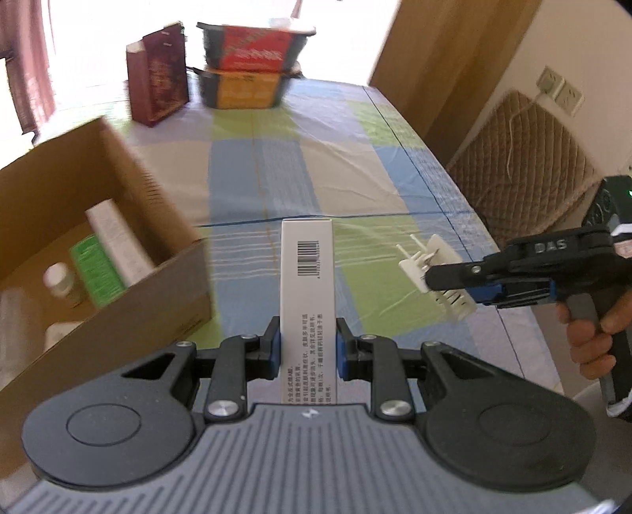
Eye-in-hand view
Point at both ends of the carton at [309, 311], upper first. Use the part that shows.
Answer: [307, 218] and [310, 404]
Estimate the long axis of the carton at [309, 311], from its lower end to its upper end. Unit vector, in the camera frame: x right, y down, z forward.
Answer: x=-0.02, y=-0.97, z=0.25
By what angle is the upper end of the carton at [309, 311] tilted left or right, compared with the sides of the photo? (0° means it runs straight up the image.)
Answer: 1 degree left.
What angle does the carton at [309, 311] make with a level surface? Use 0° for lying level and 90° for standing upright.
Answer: 19 degrees.
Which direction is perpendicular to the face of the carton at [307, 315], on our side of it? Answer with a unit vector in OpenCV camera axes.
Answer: x=0.00, y=-0.25, z=-0.97
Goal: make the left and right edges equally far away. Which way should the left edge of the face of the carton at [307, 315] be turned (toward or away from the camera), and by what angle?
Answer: Turn it 2 degrees toward the camera.
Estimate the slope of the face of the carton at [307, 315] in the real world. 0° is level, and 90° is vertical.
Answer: 24 degrees.
